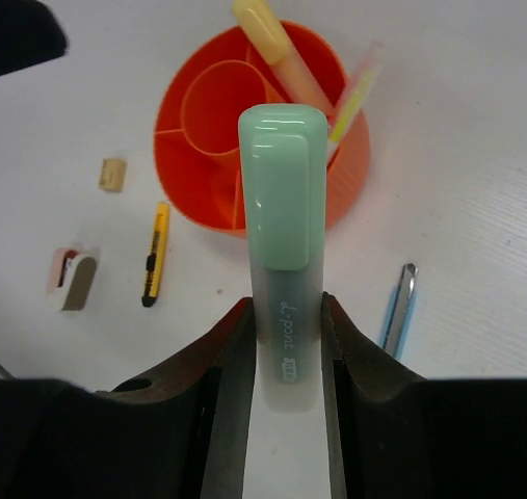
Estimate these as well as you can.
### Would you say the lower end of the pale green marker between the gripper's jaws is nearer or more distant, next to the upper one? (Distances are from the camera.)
more distant

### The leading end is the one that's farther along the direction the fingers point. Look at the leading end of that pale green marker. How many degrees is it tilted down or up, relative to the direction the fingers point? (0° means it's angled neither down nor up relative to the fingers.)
up by 75°

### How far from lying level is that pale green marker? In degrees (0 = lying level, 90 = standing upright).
39°

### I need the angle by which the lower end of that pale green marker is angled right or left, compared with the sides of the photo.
right by 1°

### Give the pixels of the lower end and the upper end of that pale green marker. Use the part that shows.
(288, 411) and (284, 104)

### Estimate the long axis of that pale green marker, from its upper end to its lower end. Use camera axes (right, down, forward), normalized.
x=0.04, y=0.83, z=0.56

